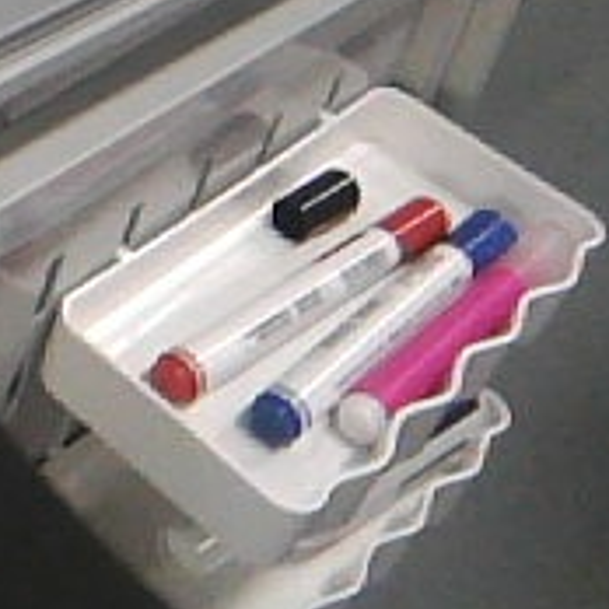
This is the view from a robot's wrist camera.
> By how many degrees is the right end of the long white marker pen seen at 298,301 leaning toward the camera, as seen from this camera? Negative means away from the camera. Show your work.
Ends: right 444,209; left 156,391
Axis, left to right (right, down, forward): [0.58, -0.39, 0.72]
Result: -46
